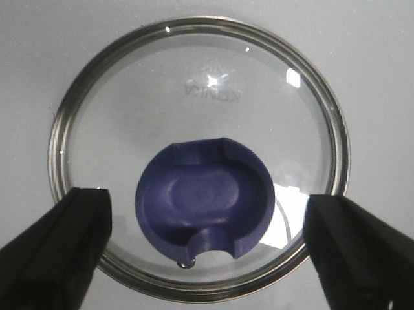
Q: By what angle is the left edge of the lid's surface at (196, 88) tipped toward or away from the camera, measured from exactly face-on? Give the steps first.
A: Normal (right, down, forward): (0.03, 0.25, -0.97)
Result: 0°
